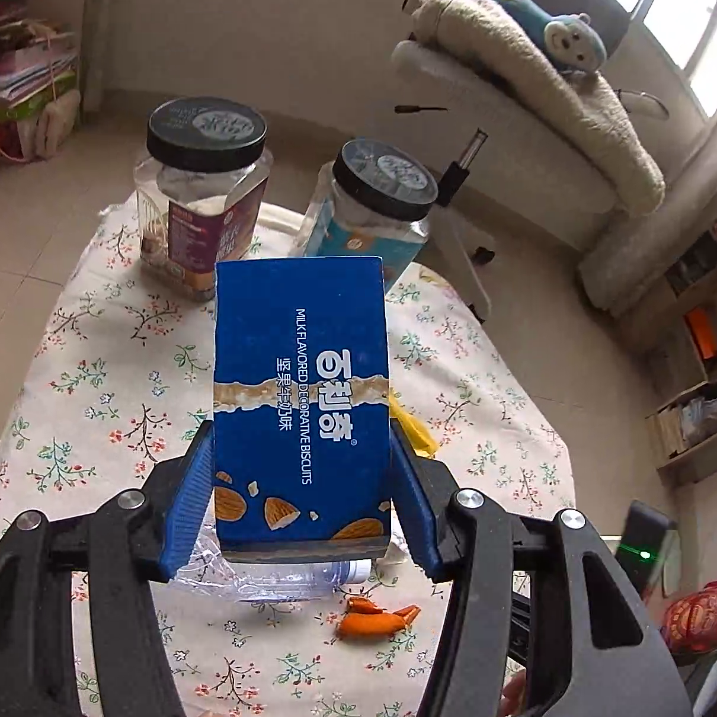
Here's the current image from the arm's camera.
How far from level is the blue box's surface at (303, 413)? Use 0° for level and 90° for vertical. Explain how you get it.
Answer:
Normal (right, down, forward): [0.15, -0.13, -0.98]
Up: [0.41, -0.49, -0.77]
Result: 28°.
